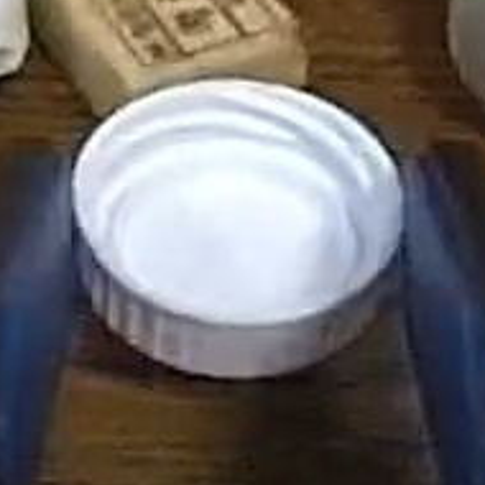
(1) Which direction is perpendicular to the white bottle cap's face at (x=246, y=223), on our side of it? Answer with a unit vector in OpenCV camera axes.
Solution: x=-0.03, y=-0.46, z=-0.89
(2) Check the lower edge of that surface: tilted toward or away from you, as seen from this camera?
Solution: Toward me
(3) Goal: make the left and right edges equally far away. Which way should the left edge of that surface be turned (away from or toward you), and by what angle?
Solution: Turn it 2 degrees toward me
